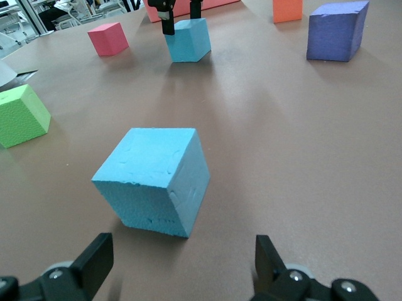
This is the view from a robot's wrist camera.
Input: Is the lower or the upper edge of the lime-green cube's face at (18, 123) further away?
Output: the lower edge
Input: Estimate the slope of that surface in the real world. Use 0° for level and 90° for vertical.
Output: 87°
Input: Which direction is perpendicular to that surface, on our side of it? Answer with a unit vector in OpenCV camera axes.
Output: x=0.40, y=0.57, z=-0.72
